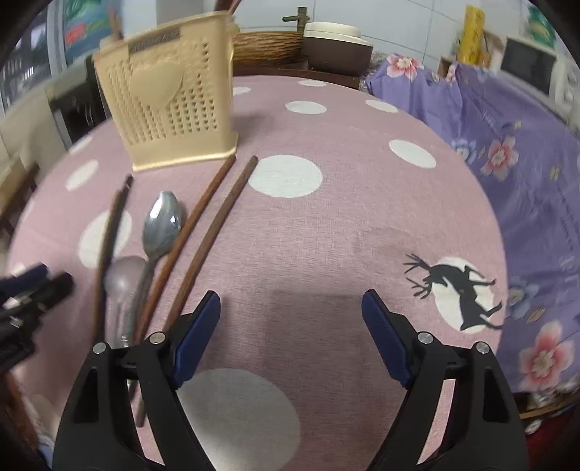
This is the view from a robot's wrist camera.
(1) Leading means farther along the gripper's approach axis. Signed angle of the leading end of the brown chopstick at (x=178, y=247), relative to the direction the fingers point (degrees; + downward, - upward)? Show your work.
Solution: Ends: upper (x=234, y=155); lower (x=136, y=345)
Axis, lower to upper (right, down, forward): (0.18, -0.78, 0.60)
Fingers: (0.00, -0.26, 0.96)
Result: -37
